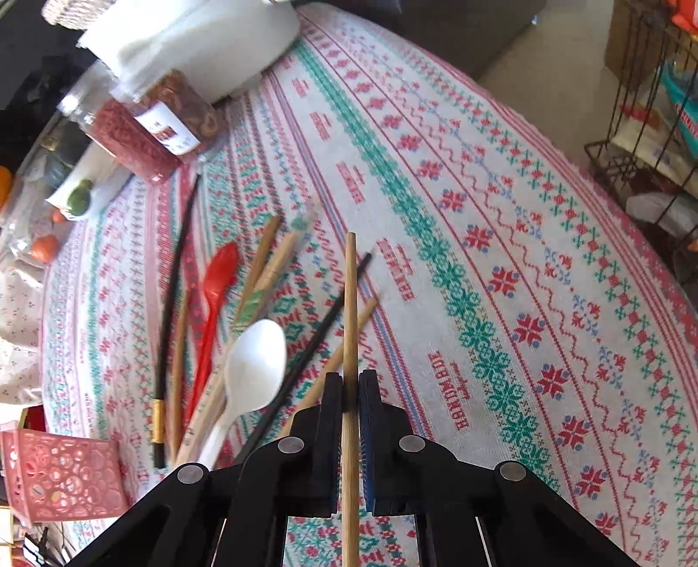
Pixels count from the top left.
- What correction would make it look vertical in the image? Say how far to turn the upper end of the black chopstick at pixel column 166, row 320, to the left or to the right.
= turn it left by 8°
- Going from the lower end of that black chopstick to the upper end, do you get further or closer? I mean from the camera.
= further
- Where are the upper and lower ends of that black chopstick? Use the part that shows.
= column 200, row 175 and column 159, row 468
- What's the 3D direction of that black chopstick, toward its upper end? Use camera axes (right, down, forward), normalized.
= x=-0.02, y=-0.92, z=0.39
